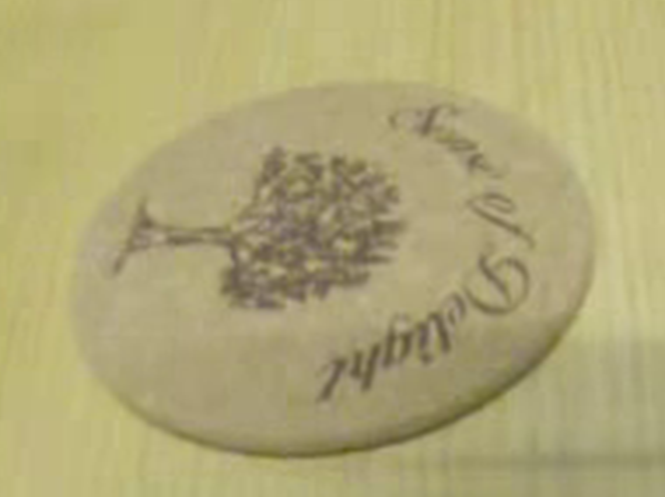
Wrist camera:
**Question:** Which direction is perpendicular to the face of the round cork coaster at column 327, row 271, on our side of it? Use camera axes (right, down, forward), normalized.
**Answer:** (-0.17, -0.63, -0.76)

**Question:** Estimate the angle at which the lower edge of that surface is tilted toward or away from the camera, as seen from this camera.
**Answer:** toward by 39 degrees

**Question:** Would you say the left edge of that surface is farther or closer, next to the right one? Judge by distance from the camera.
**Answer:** farther

